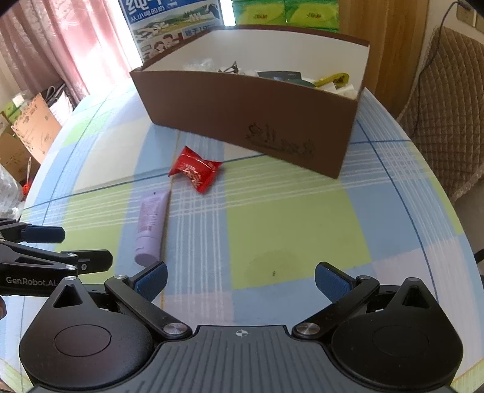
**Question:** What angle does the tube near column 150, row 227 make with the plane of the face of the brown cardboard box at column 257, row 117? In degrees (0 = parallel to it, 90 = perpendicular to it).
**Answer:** 49 deg

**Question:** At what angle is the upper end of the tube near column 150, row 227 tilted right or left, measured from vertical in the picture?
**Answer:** 9 deg right

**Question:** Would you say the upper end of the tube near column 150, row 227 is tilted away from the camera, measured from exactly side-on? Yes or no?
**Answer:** yes

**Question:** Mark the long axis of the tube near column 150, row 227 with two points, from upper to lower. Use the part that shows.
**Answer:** column 157, row 187 and column 145, row 266

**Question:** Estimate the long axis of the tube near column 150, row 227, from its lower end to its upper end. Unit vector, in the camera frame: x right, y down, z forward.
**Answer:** x=-0.14, y=-0.68, z=0.72

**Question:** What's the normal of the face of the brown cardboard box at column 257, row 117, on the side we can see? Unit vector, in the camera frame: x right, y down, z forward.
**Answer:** x=-0.50, y=0.76, z=-0.42

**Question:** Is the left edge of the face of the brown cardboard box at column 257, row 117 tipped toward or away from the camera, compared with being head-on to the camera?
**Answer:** away

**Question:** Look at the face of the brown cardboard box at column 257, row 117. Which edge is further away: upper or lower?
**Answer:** lower

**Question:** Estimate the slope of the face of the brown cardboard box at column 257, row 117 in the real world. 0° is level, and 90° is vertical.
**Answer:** 90 deg

